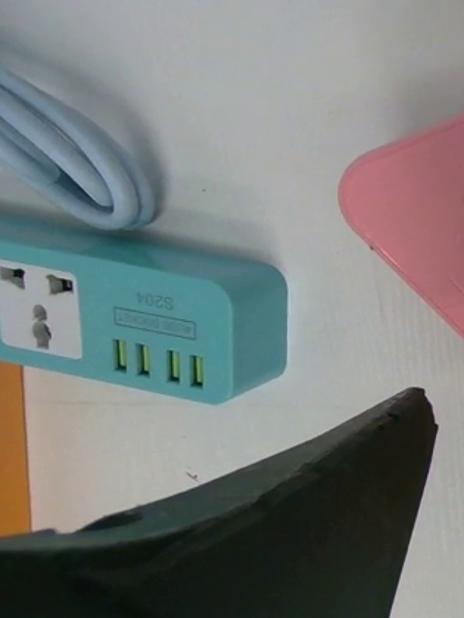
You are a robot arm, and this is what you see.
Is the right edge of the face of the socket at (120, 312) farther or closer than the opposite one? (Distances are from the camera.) Closer.
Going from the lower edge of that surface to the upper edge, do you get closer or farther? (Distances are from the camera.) Closer.
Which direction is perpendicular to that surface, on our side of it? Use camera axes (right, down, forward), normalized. (-0.61, 0.20, -0.76)
